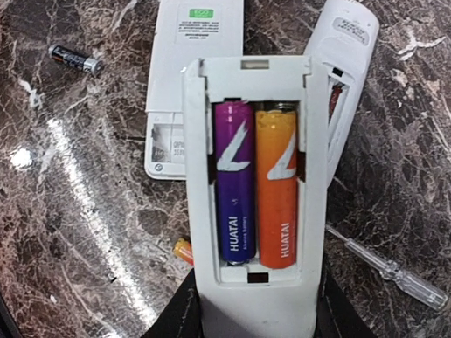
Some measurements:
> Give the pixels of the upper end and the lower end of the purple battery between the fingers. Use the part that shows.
(232,101) and (239,264)
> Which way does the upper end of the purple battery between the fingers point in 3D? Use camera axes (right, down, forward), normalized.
[-0.04, -0.98, -0.21]
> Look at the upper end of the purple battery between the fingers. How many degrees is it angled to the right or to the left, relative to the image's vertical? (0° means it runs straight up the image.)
Left by 2 deg.
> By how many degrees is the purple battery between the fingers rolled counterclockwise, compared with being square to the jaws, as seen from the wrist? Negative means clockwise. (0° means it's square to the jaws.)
1
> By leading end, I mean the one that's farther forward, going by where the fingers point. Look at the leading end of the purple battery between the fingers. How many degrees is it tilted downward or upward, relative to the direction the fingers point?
Up by 69 deg.
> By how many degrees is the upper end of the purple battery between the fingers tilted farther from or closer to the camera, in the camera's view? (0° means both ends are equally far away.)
Closer by 16 deg.
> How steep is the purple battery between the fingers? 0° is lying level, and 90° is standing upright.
18 deg.
